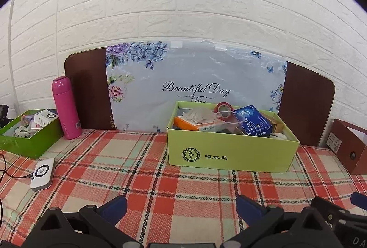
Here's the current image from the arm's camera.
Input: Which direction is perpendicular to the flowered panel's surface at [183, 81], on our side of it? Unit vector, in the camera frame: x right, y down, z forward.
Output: (-0.07, 0.41, -0.91)
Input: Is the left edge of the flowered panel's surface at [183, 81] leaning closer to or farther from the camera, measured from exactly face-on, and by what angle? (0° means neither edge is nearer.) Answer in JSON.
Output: {"direction": "farther", "degrees": 4}
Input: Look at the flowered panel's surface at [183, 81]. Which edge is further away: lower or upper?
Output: the lower edge
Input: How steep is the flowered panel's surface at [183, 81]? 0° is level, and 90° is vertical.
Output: 87 degrees
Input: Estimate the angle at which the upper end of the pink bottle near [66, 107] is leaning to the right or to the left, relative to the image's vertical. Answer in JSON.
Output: {"direction": "left", "degrees": 14}
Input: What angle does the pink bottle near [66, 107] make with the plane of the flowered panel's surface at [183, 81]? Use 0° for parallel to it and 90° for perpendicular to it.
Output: 2 degrees
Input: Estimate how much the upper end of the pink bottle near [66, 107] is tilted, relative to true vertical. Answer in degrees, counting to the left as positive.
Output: 0
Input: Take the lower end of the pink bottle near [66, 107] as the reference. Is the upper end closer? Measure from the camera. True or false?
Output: true
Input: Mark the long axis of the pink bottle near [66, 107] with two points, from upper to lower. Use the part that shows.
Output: [59, 76] and [75, 138]
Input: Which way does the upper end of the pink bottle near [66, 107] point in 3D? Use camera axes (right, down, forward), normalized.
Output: (0.03, -0.89, -0.45)
